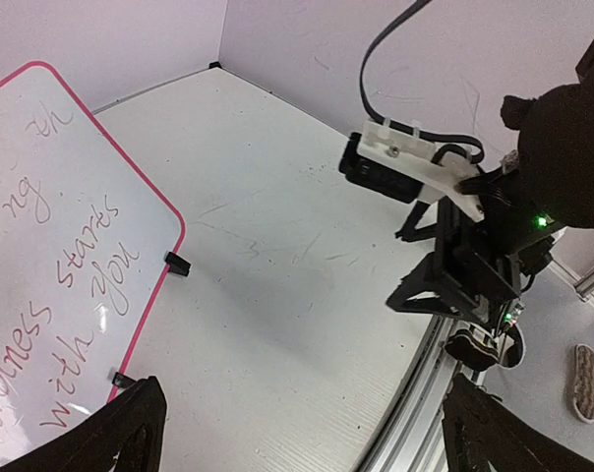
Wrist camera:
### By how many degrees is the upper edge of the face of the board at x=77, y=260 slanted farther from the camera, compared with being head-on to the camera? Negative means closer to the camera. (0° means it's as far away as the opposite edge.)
9

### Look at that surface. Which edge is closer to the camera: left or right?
Left

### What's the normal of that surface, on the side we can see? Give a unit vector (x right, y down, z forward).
(0.85, -0.20, -0.48)

